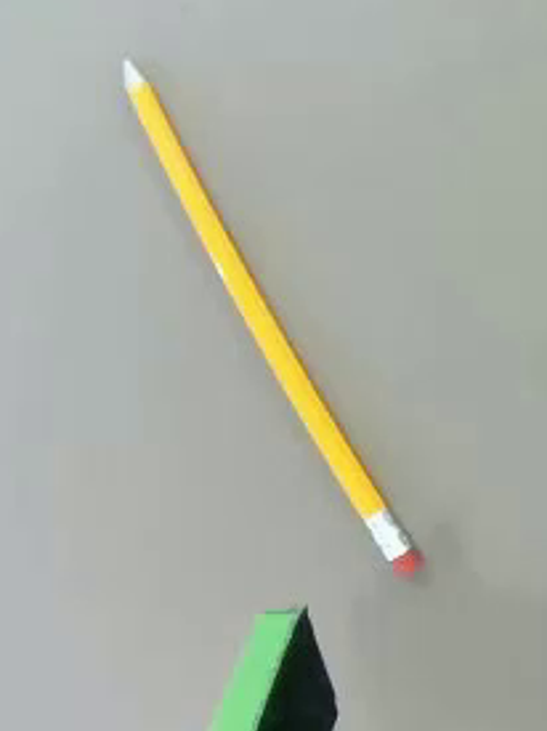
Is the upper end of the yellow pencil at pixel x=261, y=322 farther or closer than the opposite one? farther
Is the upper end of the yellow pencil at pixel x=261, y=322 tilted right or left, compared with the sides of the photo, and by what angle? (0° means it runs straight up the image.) left by 29 deg
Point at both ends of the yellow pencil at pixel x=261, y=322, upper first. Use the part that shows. x=125, y=62 and x=411, y=573
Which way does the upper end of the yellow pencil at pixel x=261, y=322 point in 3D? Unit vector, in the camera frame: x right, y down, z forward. (-0.48, -0.83, 0.30)
